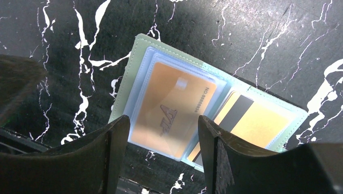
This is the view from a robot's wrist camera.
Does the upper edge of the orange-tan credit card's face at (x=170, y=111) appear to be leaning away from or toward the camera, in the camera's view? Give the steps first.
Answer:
Normal (right, down, forward): (-0.11, 0.36, -0.93)
Result: toward the camera
